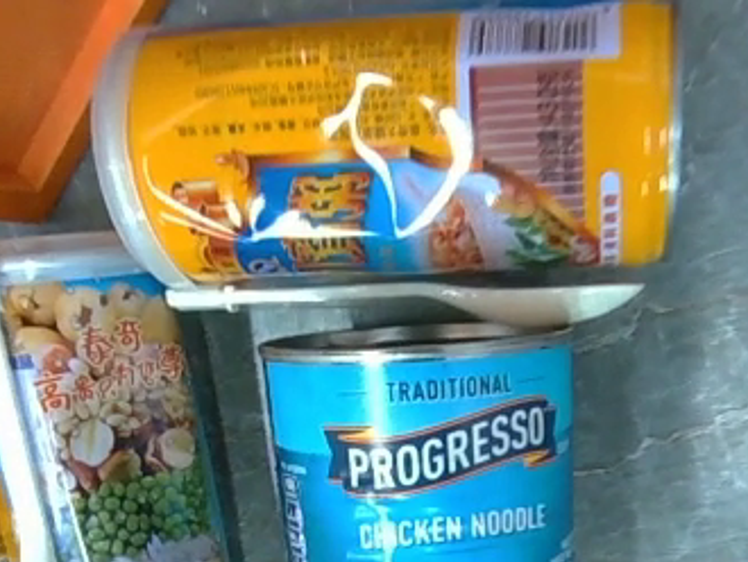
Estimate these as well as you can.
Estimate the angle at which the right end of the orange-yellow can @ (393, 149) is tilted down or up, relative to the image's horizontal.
Up by 2 deg.

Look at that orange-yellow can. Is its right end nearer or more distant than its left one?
Nearer.

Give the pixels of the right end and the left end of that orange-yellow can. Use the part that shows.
(677, 140) and (97, 161)

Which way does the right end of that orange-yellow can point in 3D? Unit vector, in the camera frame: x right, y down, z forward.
[0.97, -0.03, -0.26]

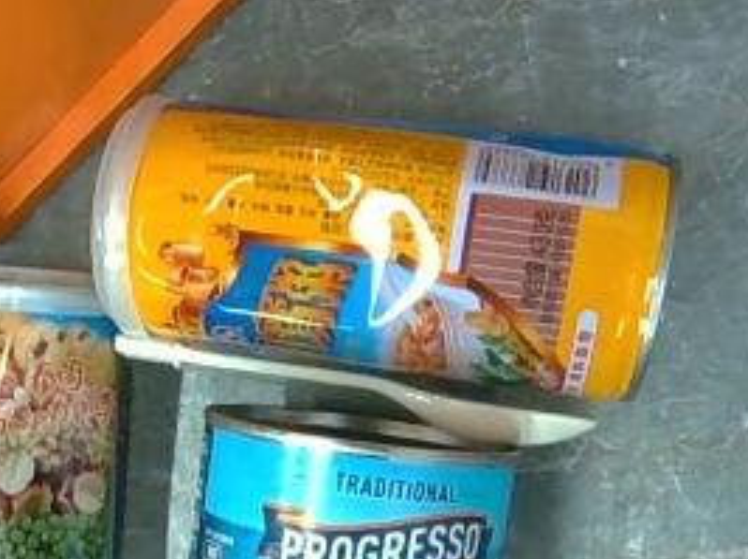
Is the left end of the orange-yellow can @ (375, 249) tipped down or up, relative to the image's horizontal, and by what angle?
Up by 7 deg.

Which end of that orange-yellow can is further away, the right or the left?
Left.

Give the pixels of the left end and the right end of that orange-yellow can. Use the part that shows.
(94, 216) and (664, 285)

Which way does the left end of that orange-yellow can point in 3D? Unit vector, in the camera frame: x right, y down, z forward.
[-0.98, -0.13, 0.13]

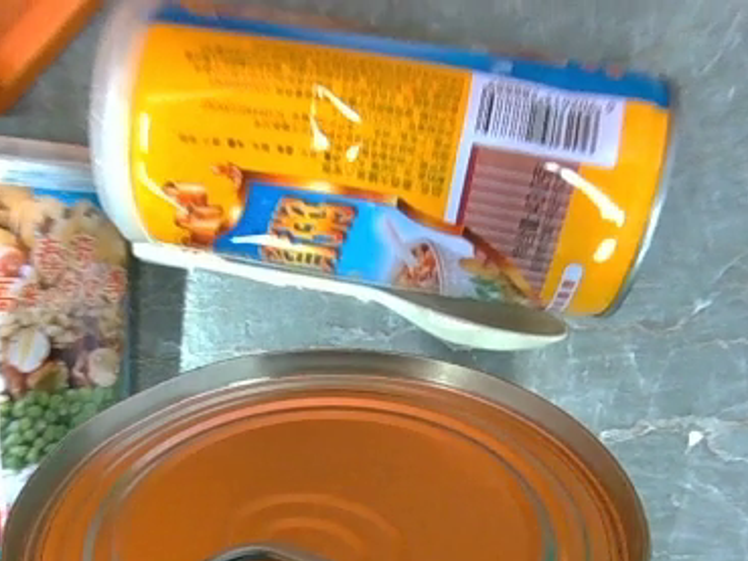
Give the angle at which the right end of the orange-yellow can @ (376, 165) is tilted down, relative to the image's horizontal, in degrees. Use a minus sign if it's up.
10

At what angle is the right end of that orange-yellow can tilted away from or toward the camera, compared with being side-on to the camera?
Toward by 5 deg.

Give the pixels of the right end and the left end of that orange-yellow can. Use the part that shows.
(656, 217) and (92, 114)

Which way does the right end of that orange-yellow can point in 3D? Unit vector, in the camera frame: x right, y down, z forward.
[0.98, 0.19, -0.05]

